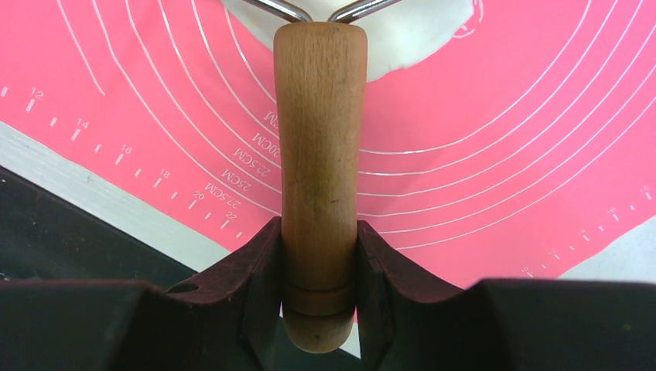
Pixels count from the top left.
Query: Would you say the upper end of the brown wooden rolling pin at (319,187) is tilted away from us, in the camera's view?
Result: No.
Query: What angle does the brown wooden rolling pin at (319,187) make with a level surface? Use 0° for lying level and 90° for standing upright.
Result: 12°.
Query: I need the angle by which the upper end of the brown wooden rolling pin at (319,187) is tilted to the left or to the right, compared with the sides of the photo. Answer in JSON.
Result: {"direction": "left", "degrees": 1}
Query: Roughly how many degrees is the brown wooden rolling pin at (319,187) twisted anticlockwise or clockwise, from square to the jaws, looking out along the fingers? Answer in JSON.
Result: {"direction": "anticlockwise", "degrees": 1}
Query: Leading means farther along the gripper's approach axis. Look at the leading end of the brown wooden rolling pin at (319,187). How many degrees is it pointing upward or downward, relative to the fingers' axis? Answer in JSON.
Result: {"direction": "up", "degrees": 58}
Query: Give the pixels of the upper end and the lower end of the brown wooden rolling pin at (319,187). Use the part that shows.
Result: (316,22) and (322,352)
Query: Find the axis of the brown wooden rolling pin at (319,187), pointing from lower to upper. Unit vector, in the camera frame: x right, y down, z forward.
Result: (-0.01, -0.95, -0.31)
